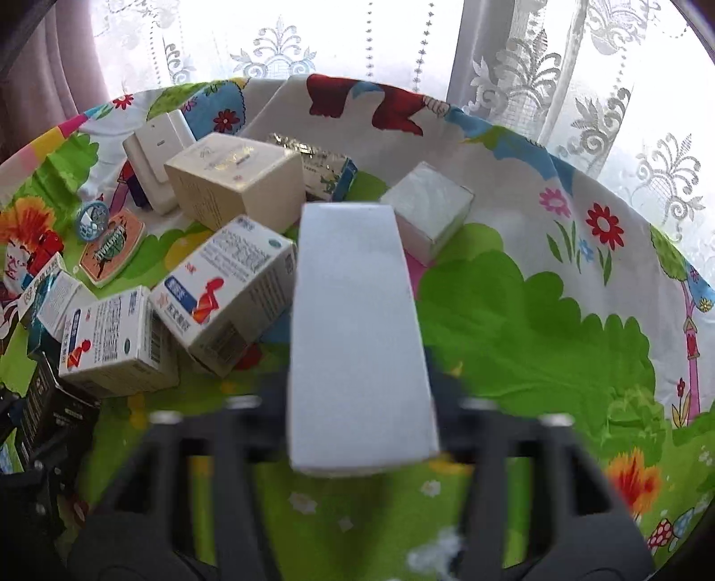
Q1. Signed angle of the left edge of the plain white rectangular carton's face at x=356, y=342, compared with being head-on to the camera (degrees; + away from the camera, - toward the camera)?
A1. -3

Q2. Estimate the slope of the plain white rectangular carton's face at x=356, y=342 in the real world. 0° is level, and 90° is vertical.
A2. 5°

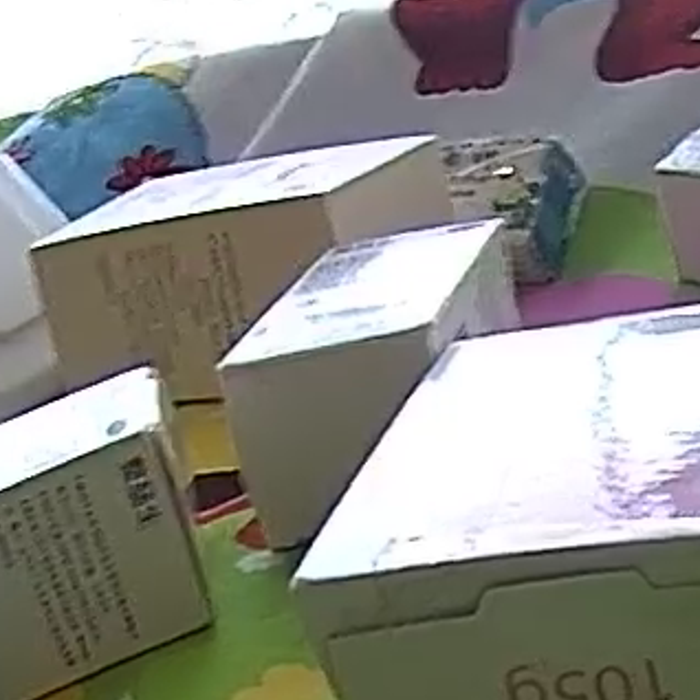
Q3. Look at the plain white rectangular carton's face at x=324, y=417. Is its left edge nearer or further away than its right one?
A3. Further away

